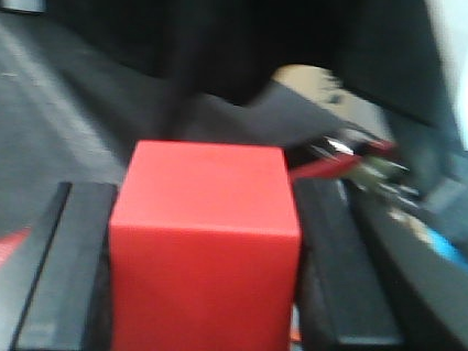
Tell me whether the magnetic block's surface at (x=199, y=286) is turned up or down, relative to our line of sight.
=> down
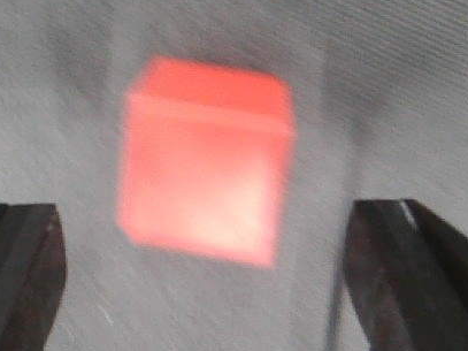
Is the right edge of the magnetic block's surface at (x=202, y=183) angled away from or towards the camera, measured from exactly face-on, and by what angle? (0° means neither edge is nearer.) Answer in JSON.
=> {"direction": "towards", "degrees": 8}
